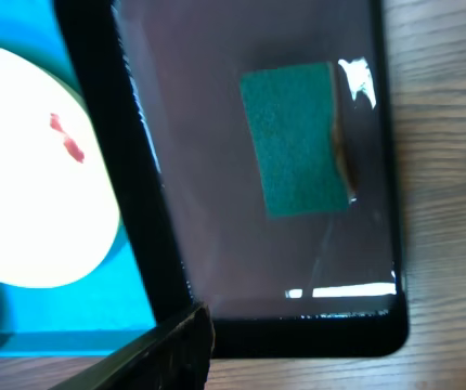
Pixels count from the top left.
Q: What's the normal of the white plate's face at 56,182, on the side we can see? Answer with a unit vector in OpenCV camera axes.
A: [-0.42, 0.31, -0.85]
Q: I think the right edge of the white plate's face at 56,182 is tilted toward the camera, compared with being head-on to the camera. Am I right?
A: Yes
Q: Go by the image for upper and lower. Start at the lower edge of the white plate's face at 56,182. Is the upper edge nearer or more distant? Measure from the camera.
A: Nearer
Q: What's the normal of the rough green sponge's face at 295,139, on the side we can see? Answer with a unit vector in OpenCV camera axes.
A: [-0.38, 0.31, -0.87]
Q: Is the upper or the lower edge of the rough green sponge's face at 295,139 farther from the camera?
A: Lower
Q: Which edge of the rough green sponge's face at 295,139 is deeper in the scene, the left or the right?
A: Left
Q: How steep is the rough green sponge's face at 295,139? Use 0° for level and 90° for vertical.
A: 0°
